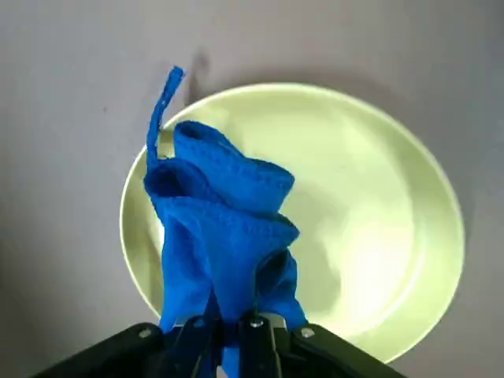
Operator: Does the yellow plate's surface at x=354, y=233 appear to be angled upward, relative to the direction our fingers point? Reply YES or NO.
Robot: NO
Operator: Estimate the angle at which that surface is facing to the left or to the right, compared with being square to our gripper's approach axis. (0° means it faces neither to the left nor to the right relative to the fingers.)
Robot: 12 degrees left.
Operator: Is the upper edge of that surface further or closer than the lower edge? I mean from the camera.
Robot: Closer.
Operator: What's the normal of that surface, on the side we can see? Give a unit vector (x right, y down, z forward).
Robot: x=-0.21, y=0.33, z=-0.92
